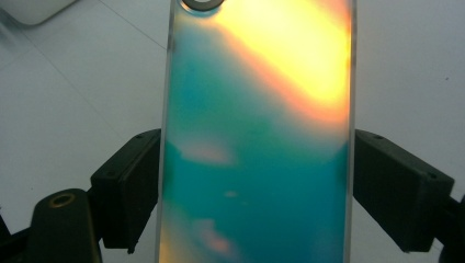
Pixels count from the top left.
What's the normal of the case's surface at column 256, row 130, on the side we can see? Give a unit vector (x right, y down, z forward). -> [-0.03, -0.07, -1.00]
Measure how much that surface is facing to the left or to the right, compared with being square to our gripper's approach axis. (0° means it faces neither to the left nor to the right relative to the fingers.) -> 2 degrees left
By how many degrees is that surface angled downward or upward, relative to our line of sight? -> 4 degrees up
